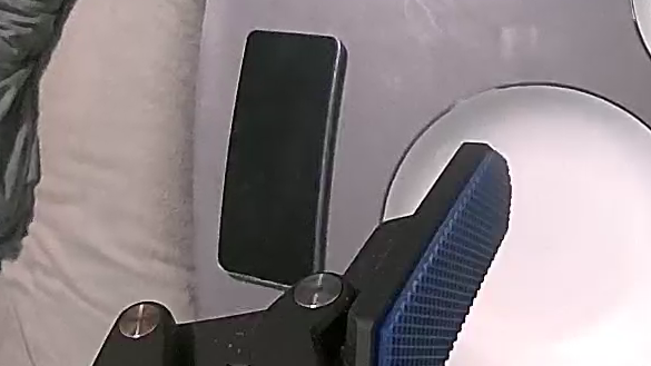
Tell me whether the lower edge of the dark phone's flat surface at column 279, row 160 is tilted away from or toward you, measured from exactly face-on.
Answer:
toward
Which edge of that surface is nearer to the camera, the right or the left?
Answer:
right
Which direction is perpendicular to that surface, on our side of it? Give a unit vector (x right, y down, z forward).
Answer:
x=-0.43, y=-0.13, z=-0.89
